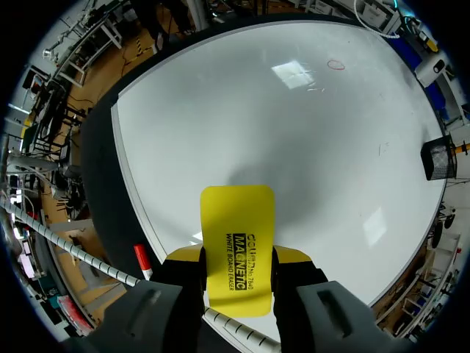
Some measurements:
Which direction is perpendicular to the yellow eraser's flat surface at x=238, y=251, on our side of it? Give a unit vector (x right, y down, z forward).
(-0.01, -0.14, -0.99)
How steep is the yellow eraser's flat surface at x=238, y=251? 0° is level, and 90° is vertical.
5 deg.
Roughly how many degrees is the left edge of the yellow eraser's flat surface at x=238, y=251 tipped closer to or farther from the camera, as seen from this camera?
0 deg.
